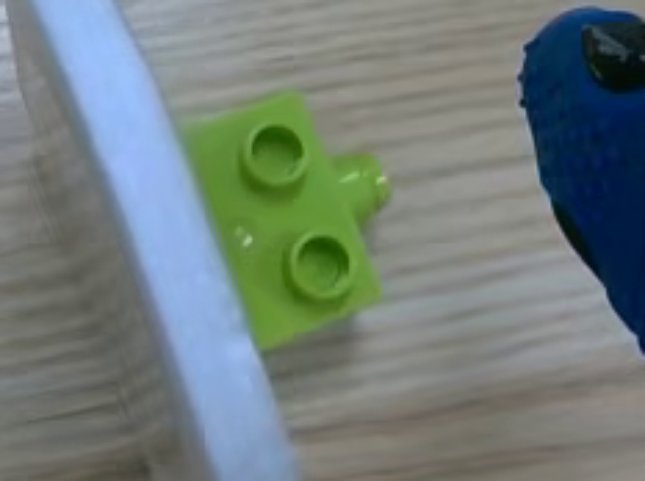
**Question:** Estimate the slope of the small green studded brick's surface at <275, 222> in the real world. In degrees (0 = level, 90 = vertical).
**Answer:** 12°.

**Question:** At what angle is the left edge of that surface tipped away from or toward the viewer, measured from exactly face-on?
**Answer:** Away from the viewer by 2°.

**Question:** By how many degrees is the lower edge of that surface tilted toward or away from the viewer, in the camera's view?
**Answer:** Toward the viewer by 7°.

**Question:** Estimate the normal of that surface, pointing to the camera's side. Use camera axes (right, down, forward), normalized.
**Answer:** x=0.00, y=-0.10, z=-1.00

